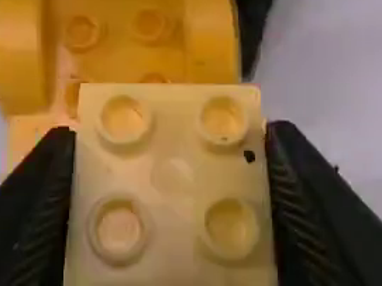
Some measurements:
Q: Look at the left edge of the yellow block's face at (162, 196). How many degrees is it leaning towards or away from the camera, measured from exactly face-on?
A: 2° towards
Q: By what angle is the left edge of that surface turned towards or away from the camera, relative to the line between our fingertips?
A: 4° towards
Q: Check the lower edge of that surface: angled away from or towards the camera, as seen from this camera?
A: Towards
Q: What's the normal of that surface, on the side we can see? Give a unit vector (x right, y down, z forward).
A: [0.08, -0.27, -0.96]
